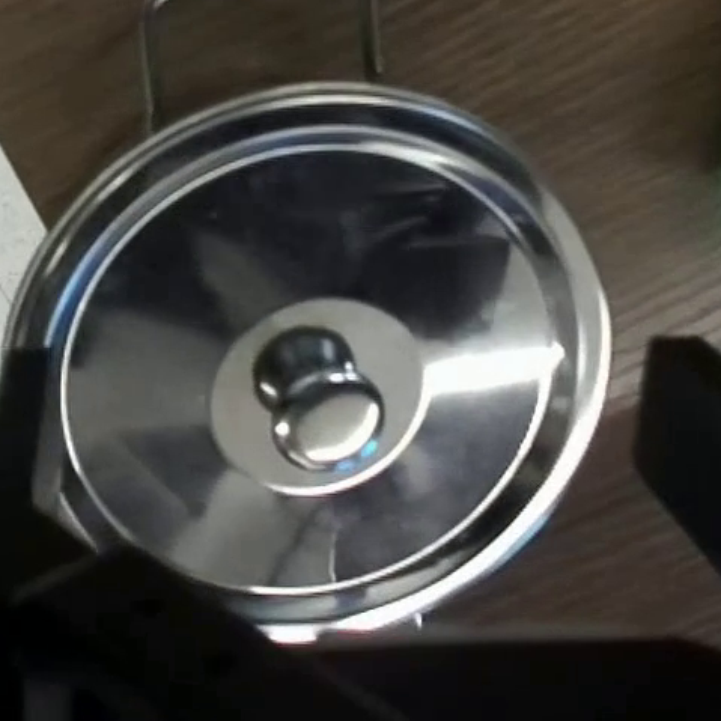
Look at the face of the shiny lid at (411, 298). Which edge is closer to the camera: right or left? the left edge
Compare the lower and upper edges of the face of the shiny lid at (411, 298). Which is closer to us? the upper edge
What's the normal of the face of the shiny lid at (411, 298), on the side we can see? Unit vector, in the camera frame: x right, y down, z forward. [0.24, 0.33, -0.91]
